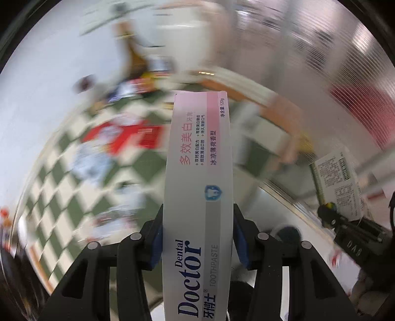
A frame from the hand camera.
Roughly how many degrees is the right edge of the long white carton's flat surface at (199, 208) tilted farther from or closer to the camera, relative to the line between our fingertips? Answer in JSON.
{"direction": "closer", "degrees": 7}
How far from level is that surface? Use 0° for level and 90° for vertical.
4 deg
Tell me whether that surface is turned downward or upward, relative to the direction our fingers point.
up
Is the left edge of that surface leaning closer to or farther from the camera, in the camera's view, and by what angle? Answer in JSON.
{"direction": "farther", "degrees": 5}
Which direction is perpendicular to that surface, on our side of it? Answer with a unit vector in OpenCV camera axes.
x=-0.11, y=-0.34, z=-0.93
